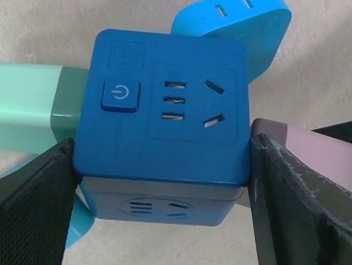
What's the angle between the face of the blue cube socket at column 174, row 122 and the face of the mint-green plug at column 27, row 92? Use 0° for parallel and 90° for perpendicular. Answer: 5°.
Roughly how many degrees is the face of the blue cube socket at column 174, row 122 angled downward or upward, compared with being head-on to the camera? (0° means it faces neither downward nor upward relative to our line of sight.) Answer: 23° upward.
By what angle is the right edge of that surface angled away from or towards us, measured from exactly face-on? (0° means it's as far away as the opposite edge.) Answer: 4° away from us.
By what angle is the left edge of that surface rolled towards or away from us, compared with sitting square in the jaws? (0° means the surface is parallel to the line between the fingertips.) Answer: 5° towards us.
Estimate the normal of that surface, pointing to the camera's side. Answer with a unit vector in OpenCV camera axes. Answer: [0.07, -0.36, -0.93]
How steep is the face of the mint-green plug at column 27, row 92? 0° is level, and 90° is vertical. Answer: 38°.
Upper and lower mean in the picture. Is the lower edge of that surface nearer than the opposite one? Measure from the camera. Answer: Yes.
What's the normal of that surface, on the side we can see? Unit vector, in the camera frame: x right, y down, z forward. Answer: [-0.01, -0.33, -0.94]
